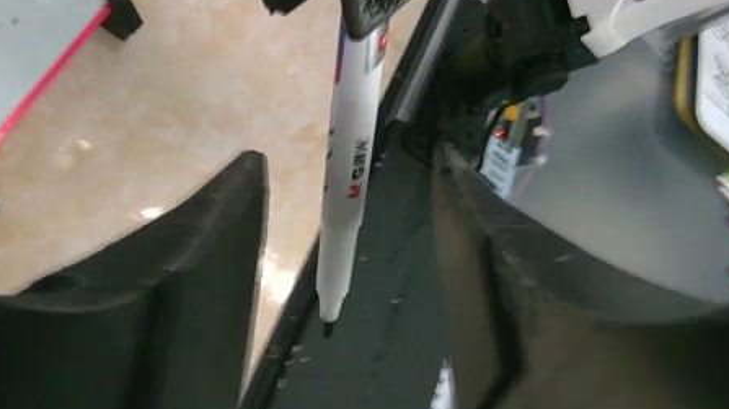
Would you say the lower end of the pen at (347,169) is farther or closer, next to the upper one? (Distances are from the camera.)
Farther.
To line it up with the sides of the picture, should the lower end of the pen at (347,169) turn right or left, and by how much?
Turn it right by 7 deg.
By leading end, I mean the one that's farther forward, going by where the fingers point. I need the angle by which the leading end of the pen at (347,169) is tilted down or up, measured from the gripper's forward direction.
Up by 69 deg.
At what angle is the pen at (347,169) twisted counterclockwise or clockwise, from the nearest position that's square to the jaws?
Clockwise by 7 deg.
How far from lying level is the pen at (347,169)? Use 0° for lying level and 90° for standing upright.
48 deg.
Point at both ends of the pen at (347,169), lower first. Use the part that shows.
(328,323) and (365,22)
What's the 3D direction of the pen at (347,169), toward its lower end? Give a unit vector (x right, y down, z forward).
x=-0.11, y=0.77, z=0.63
